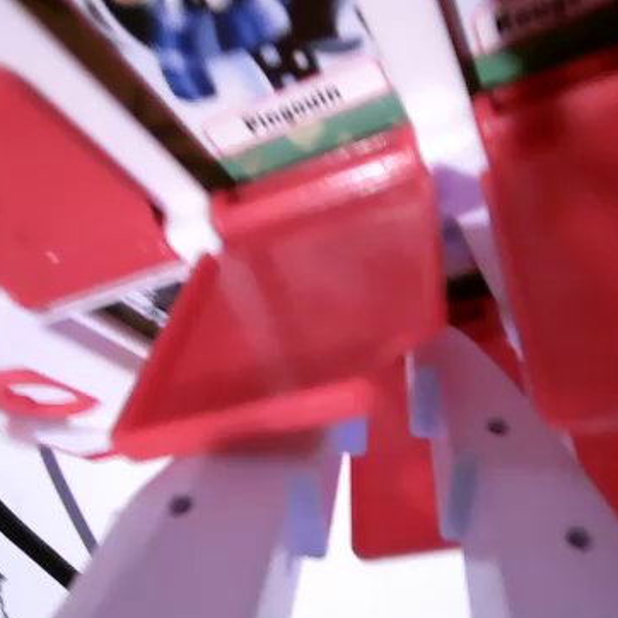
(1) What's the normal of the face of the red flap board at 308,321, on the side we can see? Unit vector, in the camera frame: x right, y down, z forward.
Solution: (-0.40, -0.65, -0.65)
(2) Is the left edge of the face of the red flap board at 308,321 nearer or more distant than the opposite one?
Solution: more distant
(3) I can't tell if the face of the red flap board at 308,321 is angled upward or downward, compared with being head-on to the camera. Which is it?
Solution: upward
